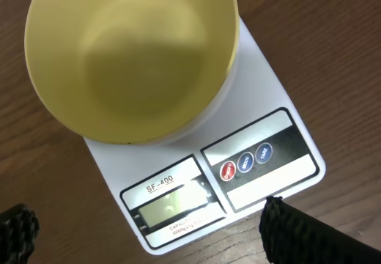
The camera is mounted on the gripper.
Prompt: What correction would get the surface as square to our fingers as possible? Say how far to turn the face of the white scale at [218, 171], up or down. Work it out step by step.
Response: Normal (right, down, forward): (0.03, 0.08, -1.00)
Fingers: (-0.15, -0.44, 0.89)
Result: Turn it 21 degrees down.

